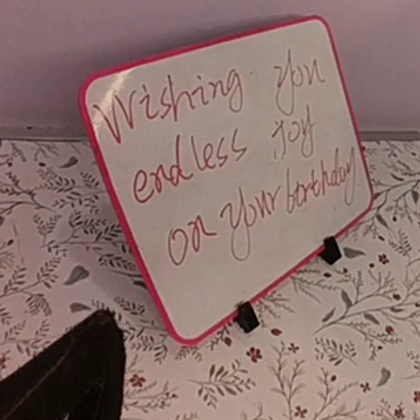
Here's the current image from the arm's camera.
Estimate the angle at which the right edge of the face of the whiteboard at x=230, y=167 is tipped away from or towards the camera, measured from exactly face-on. 37° away.
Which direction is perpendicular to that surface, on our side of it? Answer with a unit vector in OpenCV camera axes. x=0.56, y=0.07, z=-0.83
